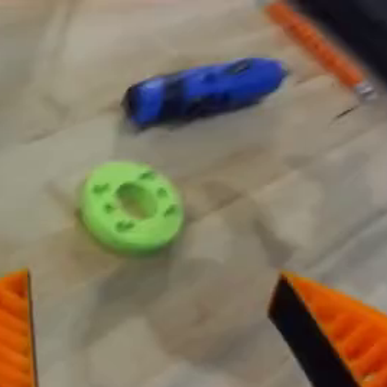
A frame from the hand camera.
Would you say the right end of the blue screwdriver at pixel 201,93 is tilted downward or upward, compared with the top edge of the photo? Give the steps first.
Ends: right 286,73; left 124,110
Result: Up.
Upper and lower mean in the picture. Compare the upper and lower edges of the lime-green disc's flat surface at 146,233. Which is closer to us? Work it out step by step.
Normal (right, down, forward): (0.48, -0.57, -0.67)
Result: Lower.
